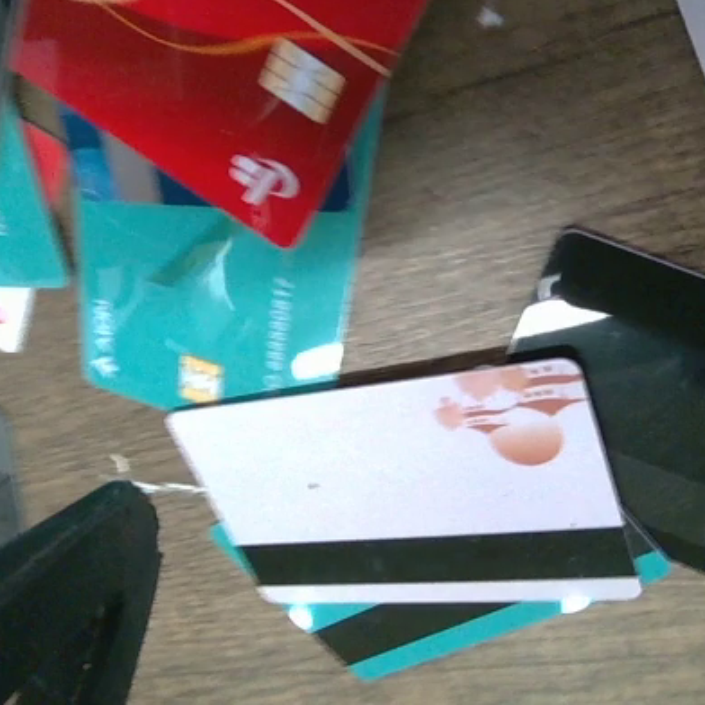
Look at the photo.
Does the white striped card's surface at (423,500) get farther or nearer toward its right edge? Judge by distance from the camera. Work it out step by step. Normal (right, down, forward): (-0.34, 0.52, -0.78)
Result: Nearer.
